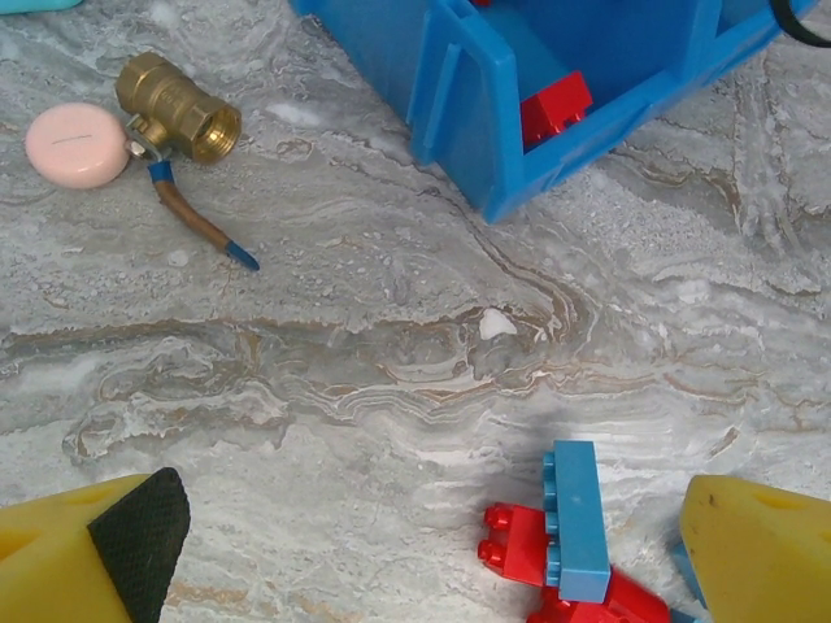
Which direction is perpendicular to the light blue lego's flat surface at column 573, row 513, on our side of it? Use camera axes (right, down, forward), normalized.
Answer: [-0.10, -0.75, -0.66]
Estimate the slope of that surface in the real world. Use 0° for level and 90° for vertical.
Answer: 34 degrees
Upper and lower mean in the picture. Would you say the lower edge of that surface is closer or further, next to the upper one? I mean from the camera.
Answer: closer
